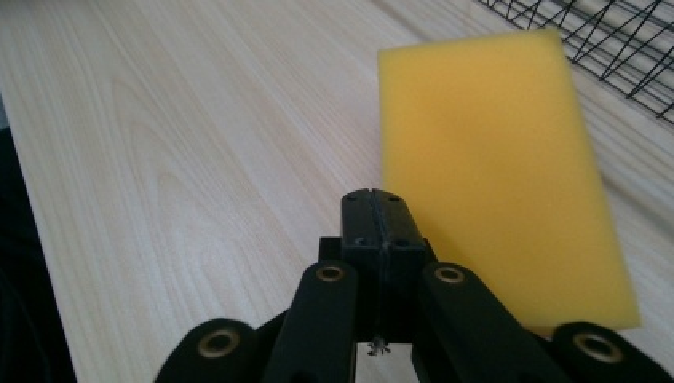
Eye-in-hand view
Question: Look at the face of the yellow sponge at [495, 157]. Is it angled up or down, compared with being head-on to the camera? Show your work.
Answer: Normal (right, down, forward): x=-0.23, y=-0.34, z=-0.91
Result: up

